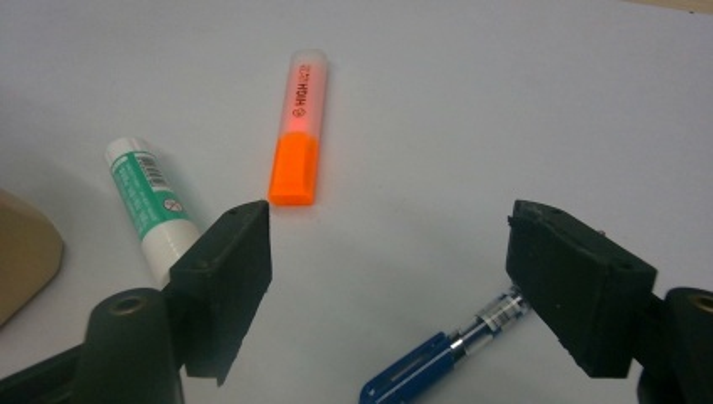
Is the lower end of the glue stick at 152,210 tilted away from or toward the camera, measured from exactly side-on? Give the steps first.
Ends: lower 184,276; upper 118,139
Axis, upper to lower (right, down, forward): x=0.59, y=0.66, z=-0.47
Result: toward the camera
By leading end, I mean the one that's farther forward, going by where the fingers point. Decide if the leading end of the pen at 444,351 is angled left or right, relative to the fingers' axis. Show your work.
Ends: right 526,299; left 361,403
Axis, left to right (right, down, forward): x=0.87, y=-0.45, z=0.19
Fingers: x=-0.01, y=-0.31, z=0.95
Result: right
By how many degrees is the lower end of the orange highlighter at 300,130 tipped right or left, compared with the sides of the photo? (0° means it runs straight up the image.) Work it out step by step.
Ends: lower 289,206; upper 312,48
Result: 8° left
